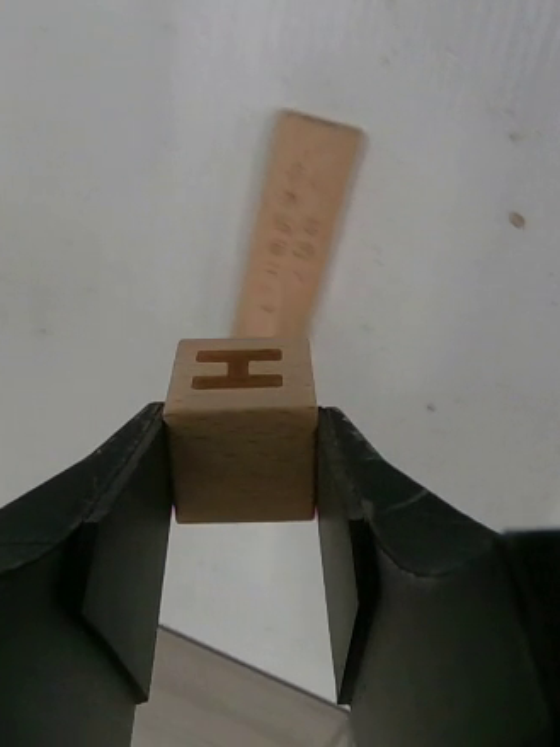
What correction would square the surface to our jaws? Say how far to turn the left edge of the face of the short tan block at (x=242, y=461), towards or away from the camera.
0 degrees.

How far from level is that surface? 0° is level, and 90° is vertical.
13 degrees.

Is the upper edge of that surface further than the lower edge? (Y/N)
N

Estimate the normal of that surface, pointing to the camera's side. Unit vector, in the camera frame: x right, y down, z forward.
(0.02, 0.52, -0.86)

